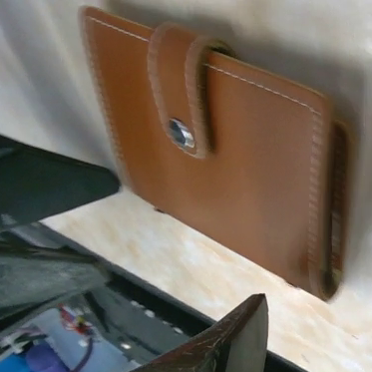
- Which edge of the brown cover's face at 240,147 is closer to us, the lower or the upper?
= the upper edge
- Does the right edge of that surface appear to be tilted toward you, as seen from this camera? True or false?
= true
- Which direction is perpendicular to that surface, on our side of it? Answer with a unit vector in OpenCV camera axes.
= (-0.75, 0.47, -0.46)
